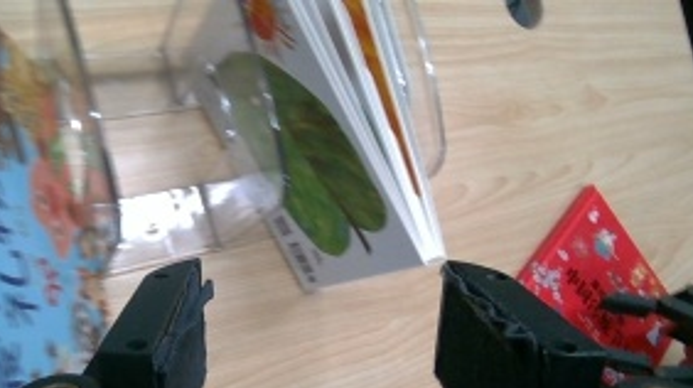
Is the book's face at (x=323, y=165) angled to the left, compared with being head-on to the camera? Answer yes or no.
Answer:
Yes
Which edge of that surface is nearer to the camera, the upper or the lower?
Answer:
Upper
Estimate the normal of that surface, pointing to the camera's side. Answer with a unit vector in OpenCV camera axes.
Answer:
x=-0.70, y=0.41, z=-0.59
